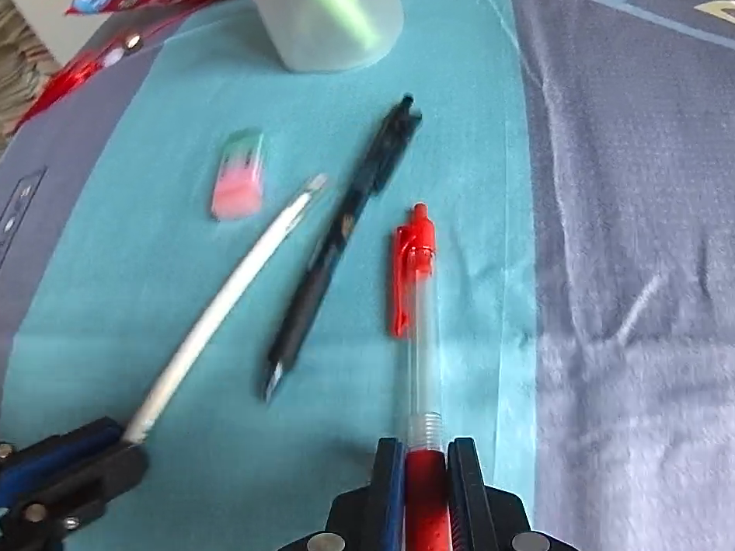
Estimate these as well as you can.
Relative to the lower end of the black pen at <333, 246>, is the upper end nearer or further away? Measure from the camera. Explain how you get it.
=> Ends: upper <412, 96>; lower <263, 400>
Axis, lower to upper (right, down, forward): x=0.37, y=-0.84, z=0.40
Result: Further away
